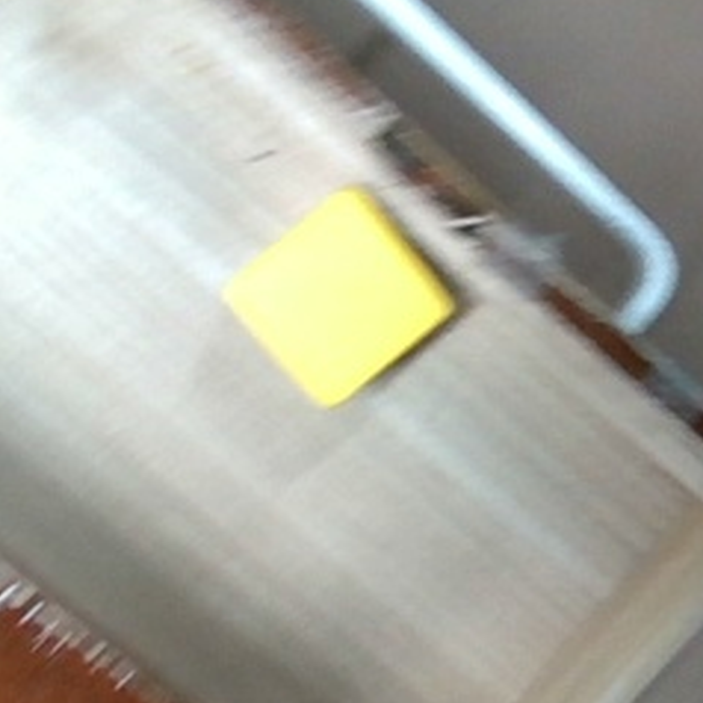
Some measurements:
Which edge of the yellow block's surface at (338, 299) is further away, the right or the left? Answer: left
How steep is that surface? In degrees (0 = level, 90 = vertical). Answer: 13 deg
